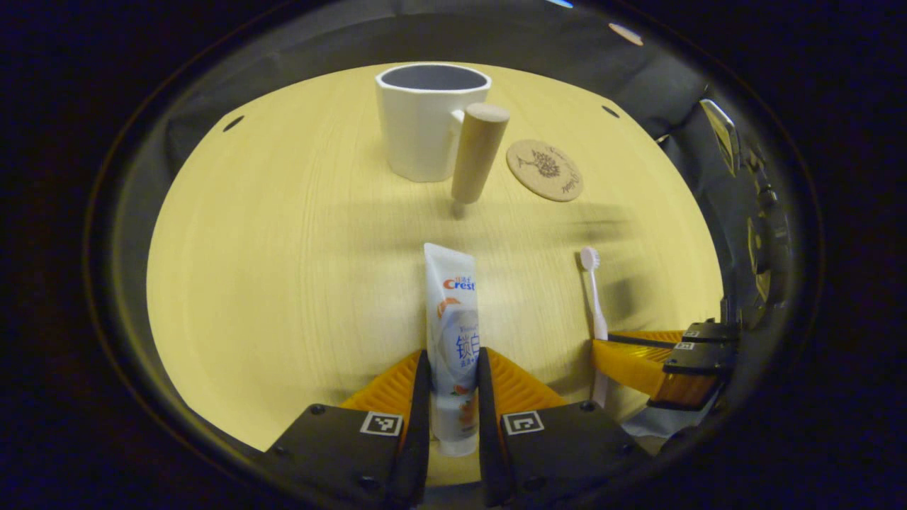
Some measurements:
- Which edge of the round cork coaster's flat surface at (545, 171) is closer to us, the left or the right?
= Left
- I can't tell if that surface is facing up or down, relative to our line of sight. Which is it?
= Up
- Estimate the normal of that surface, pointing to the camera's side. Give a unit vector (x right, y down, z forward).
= (0.16, -0.31, -0.94)
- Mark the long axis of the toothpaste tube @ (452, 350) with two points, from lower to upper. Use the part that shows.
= (458, 455) and (447, 242)
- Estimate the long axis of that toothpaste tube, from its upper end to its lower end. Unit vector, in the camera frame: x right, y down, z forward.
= (0.04, 0.98, -0.21)
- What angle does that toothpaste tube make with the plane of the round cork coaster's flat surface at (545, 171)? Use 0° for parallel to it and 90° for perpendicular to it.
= 6°
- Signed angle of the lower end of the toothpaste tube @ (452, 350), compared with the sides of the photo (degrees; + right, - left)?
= 3
